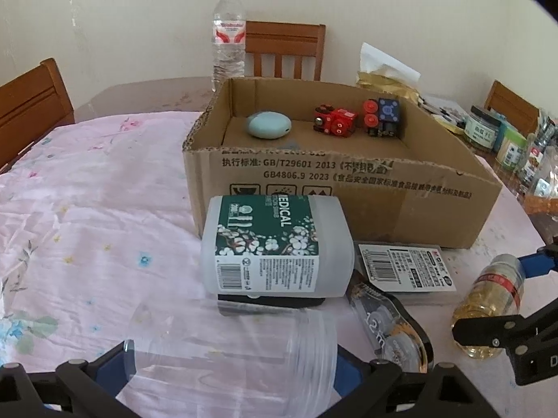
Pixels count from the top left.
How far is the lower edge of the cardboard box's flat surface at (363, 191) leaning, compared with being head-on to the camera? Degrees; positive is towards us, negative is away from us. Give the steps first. Normal (right, down, forward): x=0.05, y=0.59, z=-0.80
Result: -34
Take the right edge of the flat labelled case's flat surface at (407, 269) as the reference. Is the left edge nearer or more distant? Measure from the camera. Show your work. Normal (right, down, forward): x=0.08, y=-0.78, z=-0.61
Result: Nearer.
